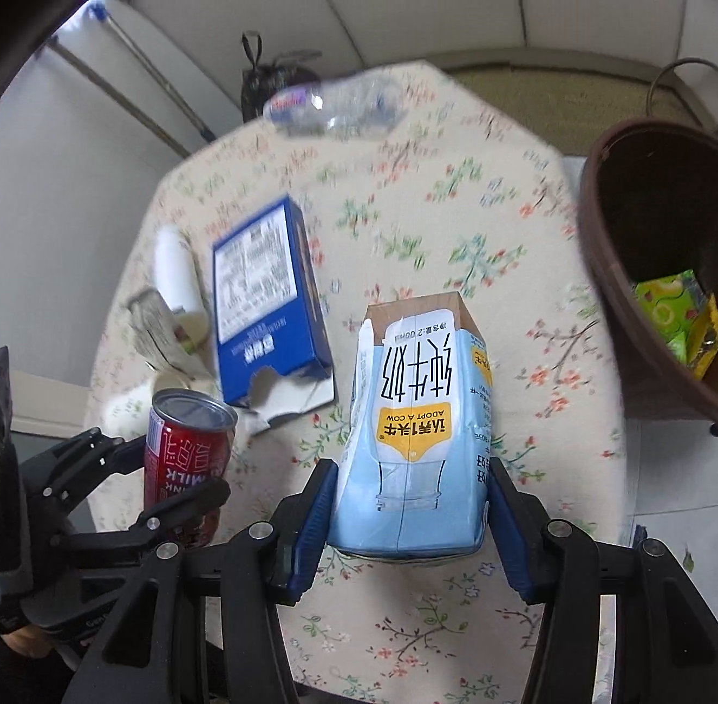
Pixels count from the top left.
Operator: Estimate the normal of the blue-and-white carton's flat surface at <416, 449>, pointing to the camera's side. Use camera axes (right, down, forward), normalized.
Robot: x=-0.36, y=-0.68, z=-0.64
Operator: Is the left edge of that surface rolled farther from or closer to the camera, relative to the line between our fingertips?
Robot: farther
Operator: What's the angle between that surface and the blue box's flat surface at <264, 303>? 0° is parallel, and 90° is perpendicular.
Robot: 29 degrees
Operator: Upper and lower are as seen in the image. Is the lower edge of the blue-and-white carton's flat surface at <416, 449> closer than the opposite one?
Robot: yes
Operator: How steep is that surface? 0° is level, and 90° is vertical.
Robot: 29 degrees
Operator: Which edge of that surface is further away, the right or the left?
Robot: left
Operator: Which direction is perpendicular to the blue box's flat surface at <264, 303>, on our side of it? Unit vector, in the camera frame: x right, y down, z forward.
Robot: x=-0.43, y=-0.24, z=-0.87
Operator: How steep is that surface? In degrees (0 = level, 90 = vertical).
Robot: 1 degree
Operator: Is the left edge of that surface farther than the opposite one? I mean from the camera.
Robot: yes
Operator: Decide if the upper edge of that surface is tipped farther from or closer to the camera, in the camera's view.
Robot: farther
